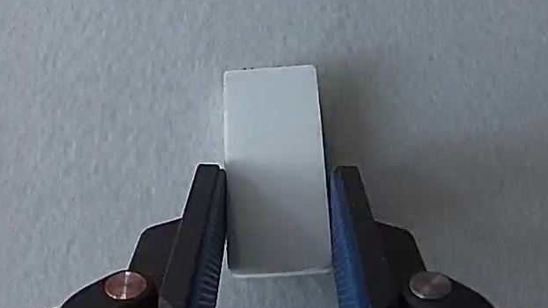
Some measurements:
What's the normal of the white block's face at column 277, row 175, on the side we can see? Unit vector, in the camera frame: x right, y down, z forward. x=0.00, y=-0.19, z=-0.98
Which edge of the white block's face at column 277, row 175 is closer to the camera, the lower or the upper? the lower edge
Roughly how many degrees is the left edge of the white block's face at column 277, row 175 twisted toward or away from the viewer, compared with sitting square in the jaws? 1° away from the viewer
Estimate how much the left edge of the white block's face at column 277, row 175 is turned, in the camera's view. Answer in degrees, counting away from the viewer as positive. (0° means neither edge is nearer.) 0
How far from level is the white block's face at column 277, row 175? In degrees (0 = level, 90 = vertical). 7°
